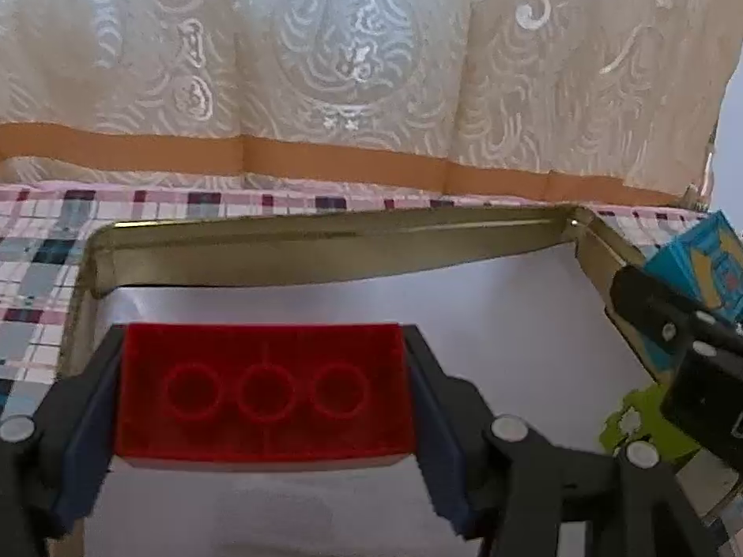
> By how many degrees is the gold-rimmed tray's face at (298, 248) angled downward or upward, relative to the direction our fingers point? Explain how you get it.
Normal (right, down, forward): [0.39, 0.51, -0.77]
Fingers: [-0.22, -0.39, 0.89]
Result: downward by 8 degrees
